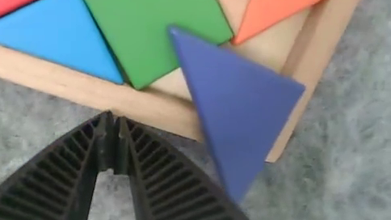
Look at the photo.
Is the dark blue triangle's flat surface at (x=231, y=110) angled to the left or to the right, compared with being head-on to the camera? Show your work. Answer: Normal (right, down, forward): (0.25, 0.34, -0.91)
Result: Right.
